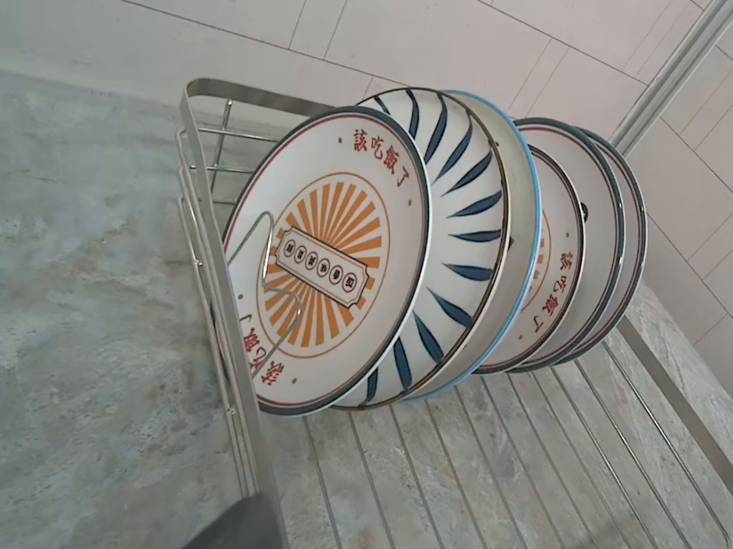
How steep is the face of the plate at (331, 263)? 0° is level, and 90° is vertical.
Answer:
69 degrees.
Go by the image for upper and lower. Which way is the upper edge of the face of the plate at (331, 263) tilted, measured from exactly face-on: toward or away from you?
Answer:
Away from me.
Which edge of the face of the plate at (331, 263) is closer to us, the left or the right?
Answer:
The right edge.
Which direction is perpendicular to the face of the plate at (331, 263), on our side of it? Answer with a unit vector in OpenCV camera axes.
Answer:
x=-0.67, y=-0.23, z=-0.71
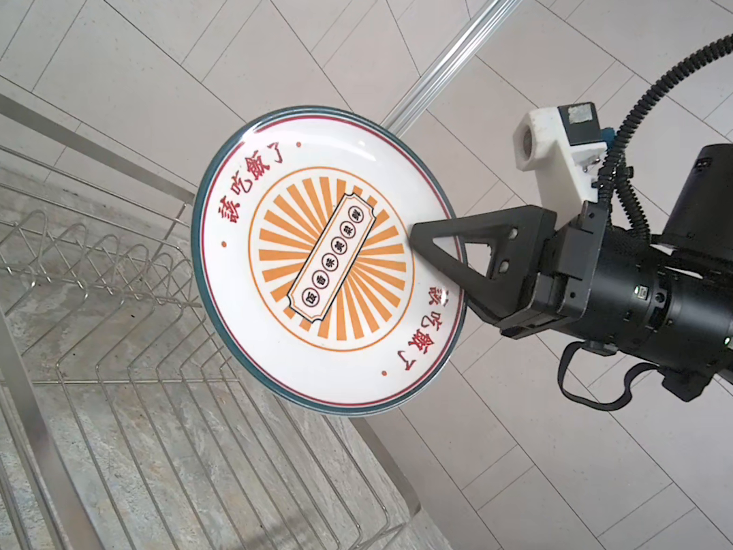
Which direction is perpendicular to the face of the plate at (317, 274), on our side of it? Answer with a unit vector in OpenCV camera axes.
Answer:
x=0.46, y=-0.29, z=-0.84
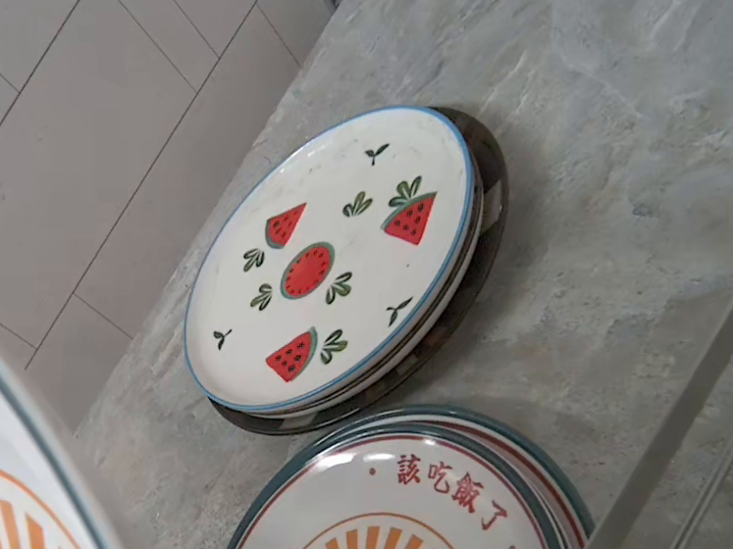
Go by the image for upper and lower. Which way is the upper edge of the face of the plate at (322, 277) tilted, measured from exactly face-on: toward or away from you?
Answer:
Away from me.
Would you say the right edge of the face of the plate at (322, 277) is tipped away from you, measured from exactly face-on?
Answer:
Nope.
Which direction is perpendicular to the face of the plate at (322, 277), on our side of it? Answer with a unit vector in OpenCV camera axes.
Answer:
x=-0.50, y=-0.60, z=-0.63
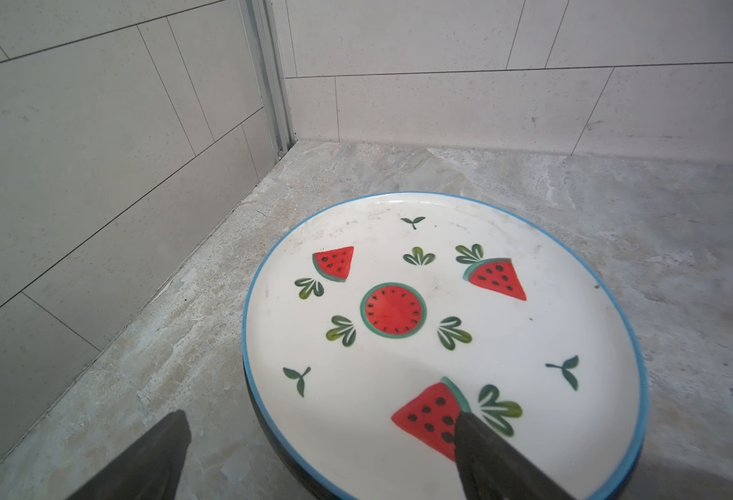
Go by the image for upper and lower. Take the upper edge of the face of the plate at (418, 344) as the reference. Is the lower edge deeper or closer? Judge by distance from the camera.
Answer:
Closer.
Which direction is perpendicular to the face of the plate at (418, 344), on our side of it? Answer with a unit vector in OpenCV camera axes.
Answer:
x=0.00, y=-0.74, z=-0.67
